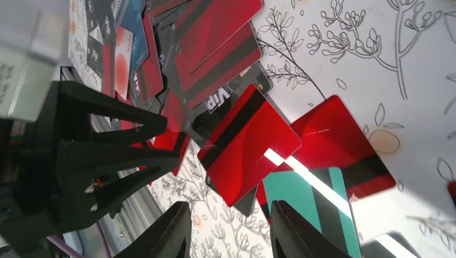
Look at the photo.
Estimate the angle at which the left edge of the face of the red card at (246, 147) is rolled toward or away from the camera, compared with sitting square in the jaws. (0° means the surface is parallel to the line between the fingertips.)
away from the camera by 41 degrees
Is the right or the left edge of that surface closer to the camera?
the right edge
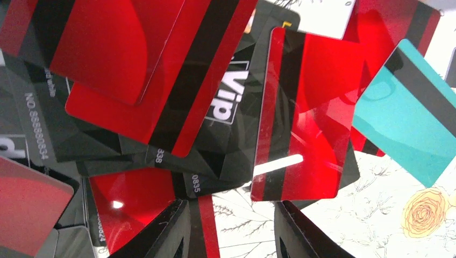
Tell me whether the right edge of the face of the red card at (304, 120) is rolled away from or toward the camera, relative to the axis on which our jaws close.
away from the camera
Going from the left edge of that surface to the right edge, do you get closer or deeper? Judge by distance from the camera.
deeper
